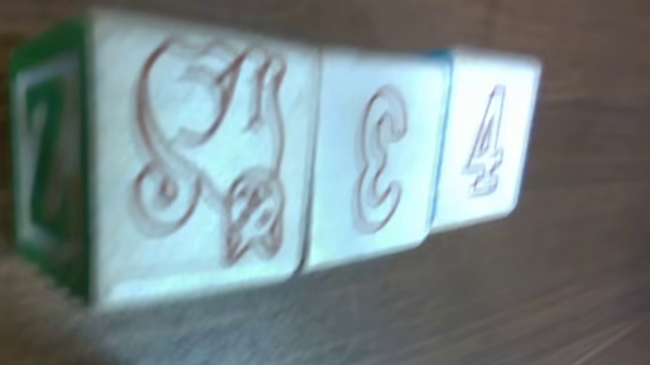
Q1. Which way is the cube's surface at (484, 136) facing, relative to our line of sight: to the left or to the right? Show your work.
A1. Normal (right, down, forward): [0.75, 0.09, -0.66]
Result: Right

